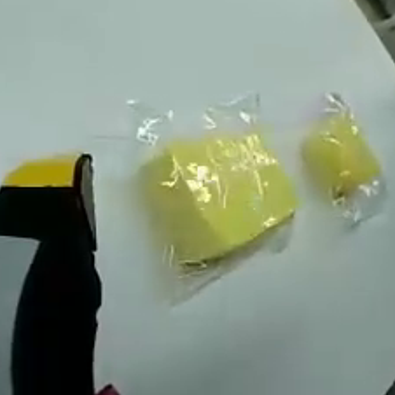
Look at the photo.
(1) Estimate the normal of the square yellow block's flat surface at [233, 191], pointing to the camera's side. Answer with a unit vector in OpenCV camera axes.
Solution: [0.57, -0.30, -0.76]
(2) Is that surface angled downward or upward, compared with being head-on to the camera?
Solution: upward
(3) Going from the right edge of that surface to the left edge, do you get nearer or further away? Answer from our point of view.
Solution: nearer
